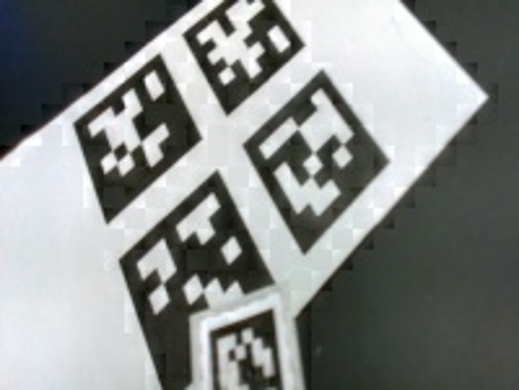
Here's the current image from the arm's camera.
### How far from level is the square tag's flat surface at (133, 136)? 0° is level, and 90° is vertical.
0 degrees

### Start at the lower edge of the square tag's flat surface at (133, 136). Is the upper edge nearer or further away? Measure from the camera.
Further away

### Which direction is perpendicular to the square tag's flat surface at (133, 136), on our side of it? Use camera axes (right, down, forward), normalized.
[-0.14, -0.68, -0.72]

